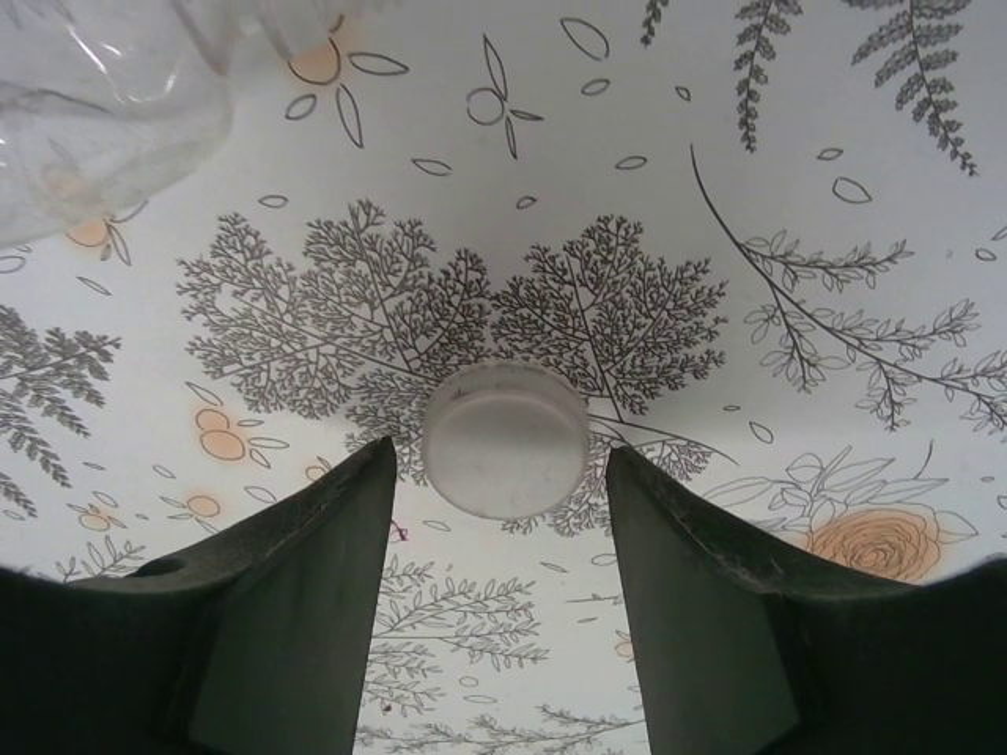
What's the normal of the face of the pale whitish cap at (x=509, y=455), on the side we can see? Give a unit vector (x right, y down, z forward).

[-0.01, 0.46, -0.89]

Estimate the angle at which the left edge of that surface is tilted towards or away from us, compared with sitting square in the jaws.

0°

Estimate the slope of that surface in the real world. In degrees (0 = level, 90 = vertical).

5°

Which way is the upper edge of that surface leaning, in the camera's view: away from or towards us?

towards

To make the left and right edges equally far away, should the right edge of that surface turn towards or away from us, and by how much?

0°

